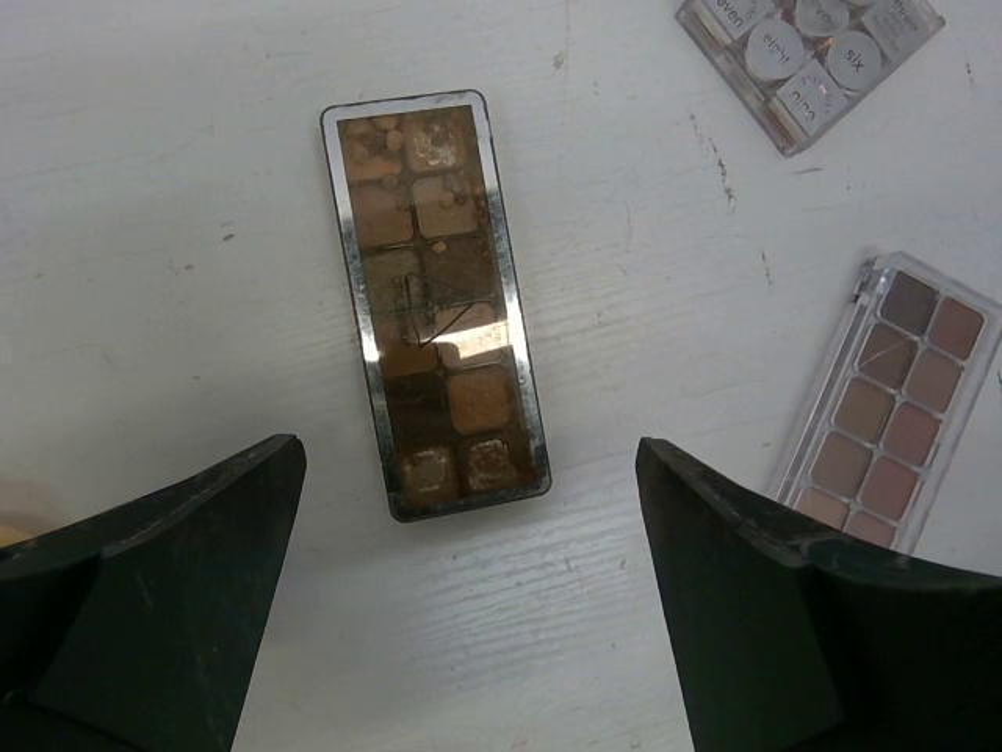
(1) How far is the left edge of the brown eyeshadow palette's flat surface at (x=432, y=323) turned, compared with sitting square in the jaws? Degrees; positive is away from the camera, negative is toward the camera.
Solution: -8
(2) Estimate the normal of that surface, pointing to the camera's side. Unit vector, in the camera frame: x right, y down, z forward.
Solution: x=0.15, y=0.01, z=-0.99
